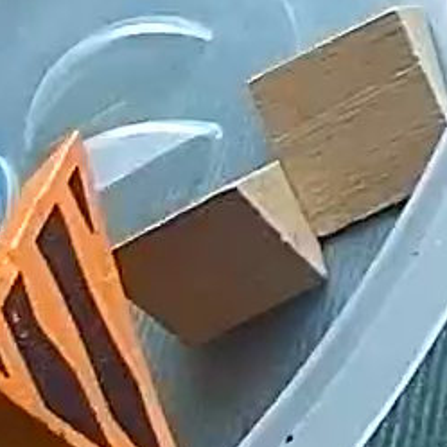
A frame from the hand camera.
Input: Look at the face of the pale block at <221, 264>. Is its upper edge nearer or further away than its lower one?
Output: nearer
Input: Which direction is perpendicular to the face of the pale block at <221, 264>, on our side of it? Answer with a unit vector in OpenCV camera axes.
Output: x=0.07, y=0.73, z=-0.68
